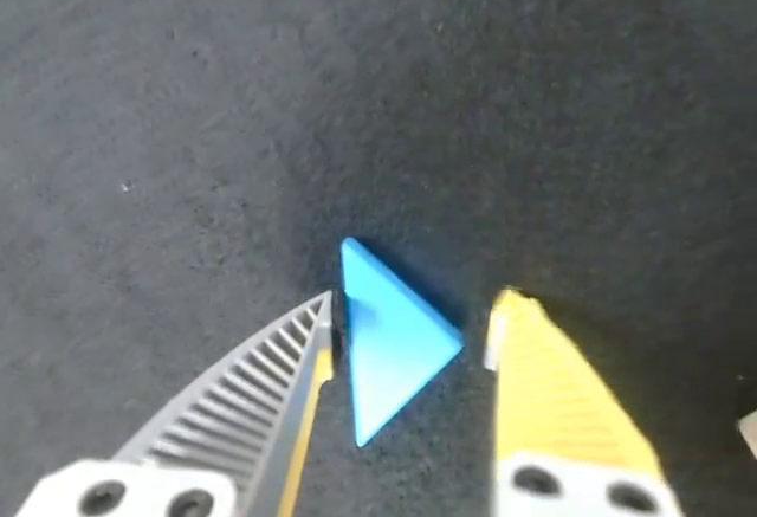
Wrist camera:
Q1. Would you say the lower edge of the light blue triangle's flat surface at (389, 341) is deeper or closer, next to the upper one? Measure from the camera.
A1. Deeper

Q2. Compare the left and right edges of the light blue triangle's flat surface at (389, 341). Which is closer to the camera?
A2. The right edge

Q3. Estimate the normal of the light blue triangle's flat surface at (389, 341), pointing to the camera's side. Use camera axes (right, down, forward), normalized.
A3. [-0.21, 0.25, -0.94]

